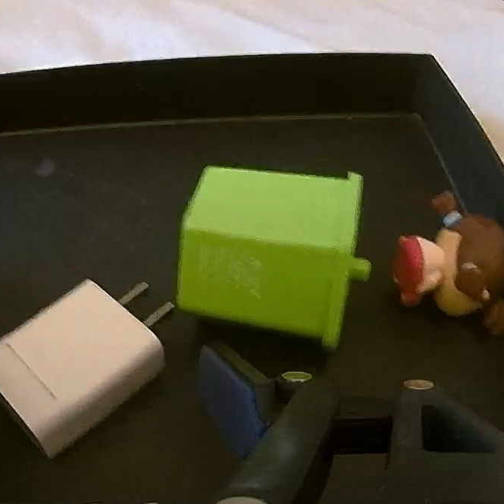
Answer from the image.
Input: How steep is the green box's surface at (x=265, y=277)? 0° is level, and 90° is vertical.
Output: 68°
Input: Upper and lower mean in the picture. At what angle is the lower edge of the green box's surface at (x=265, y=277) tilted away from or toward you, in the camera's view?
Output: 24° away
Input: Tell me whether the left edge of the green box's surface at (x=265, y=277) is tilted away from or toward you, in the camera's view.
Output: away
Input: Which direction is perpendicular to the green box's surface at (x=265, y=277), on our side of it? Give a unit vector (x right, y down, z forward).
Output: x=-0.24, y=0.36, z=-0.90
